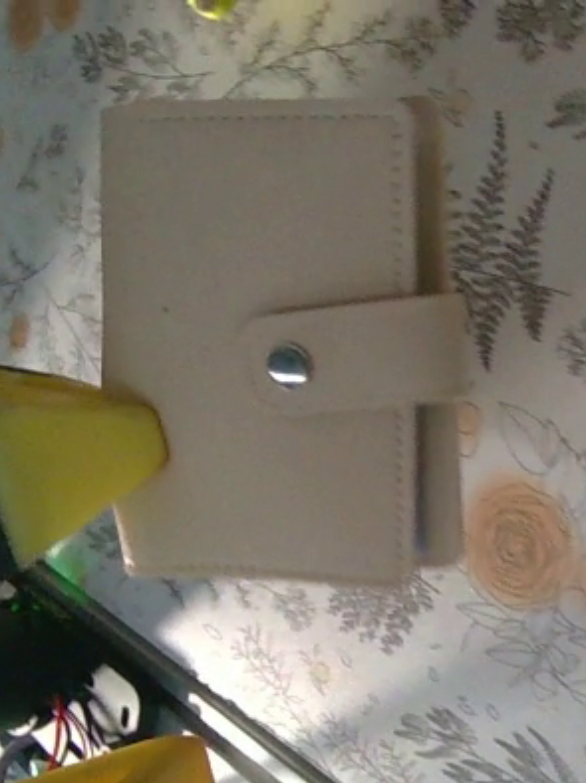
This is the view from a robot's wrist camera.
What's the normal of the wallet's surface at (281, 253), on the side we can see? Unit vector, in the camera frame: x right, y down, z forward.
(-0.38, 0.14, -0.92)
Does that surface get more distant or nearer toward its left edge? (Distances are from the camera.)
more distant
